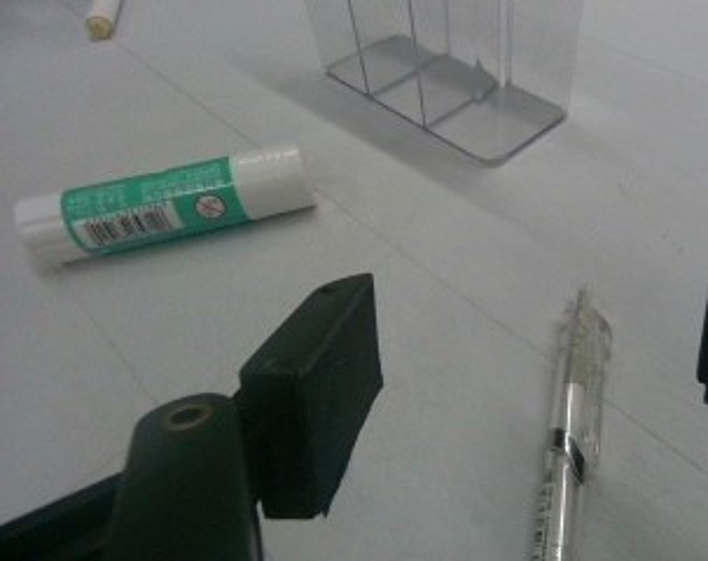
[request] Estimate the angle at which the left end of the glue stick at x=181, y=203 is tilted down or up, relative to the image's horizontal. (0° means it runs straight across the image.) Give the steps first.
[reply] Ends: left x=21, y=236; right x=307, y=176
Result: 12 deg down.
